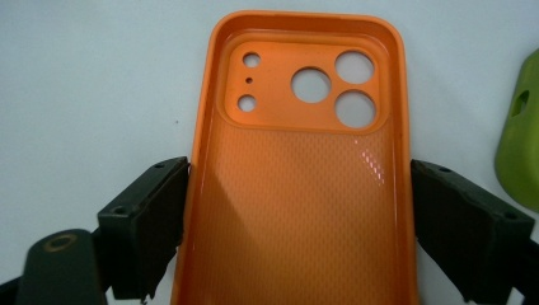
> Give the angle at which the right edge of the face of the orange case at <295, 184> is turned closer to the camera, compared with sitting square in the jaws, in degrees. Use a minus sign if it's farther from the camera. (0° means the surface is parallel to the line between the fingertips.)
3
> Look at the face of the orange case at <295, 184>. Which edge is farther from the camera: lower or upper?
the upper edge
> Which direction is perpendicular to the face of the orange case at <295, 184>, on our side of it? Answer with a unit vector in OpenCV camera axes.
(-0.04, -0.26, -0.96)
